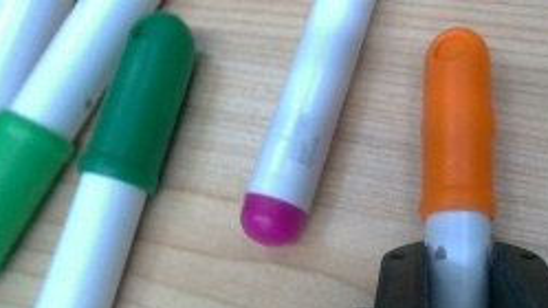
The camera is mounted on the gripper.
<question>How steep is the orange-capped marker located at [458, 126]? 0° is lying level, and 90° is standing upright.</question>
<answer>1 degree</answer>
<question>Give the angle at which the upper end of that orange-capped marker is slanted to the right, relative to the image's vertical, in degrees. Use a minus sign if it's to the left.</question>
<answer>2</answer>
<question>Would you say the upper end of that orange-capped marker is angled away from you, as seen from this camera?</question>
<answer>yes</answer>
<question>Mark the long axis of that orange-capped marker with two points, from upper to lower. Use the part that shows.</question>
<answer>[461, 27] and [456, 216]</answer>
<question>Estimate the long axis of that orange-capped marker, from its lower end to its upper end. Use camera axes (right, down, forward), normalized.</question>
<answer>(0.12, -0.92, 0.37)</answer>
